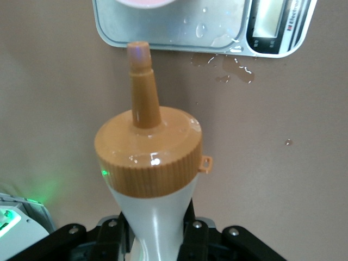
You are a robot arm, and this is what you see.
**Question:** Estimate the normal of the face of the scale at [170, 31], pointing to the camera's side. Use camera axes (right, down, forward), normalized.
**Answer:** (-0.23, 0.51, -0.83)

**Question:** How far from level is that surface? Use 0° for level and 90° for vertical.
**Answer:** 2 deg

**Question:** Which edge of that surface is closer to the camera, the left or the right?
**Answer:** Right

